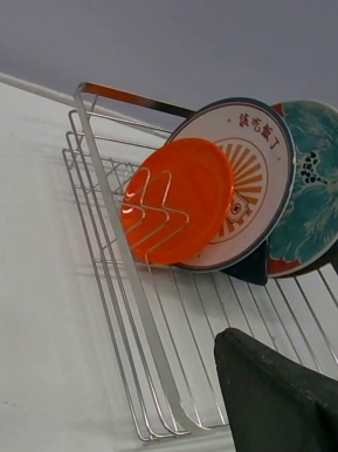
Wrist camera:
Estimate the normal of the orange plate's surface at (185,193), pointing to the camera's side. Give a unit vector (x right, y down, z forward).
(-0.50, -0.27, -0.82)
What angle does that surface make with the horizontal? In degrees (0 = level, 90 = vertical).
66 degrees
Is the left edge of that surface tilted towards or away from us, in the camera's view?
away from us
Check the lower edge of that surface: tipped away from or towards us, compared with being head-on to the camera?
towards us
